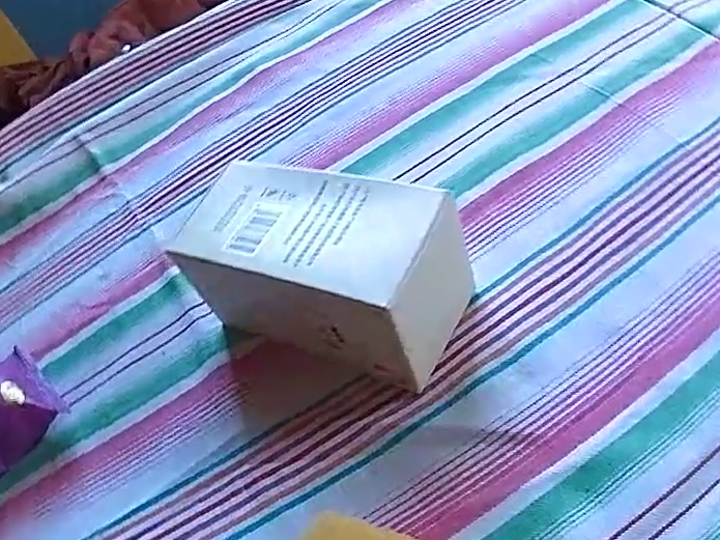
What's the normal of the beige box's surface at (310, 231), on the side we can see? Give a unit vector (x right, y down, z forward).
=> (-0.27, -0.63, -0.72)
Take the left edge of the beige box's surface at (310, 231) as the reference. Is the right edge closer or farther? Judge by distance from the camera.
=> closer
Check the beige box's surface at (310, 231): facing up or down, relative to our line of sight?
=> up
